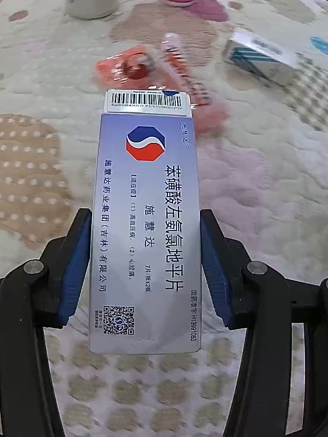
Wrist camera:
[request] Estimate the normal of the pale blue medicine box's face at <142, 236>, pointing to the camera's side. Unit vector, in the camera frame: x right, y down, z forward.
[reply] [0.13, -0.19, -0.97]
